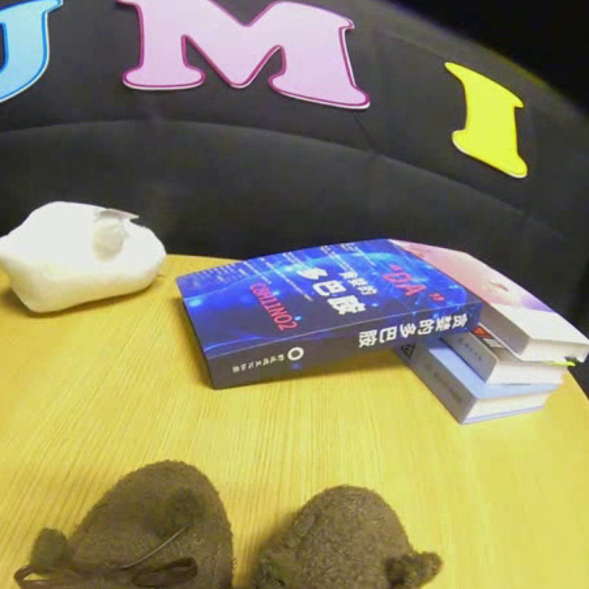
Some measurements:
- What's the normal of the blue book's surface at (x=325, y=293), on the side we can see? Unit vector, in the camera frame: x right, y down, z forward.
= [-0.07, -0.87, -0.49]
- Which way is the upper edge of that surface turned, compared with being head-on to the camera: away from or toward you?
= Away
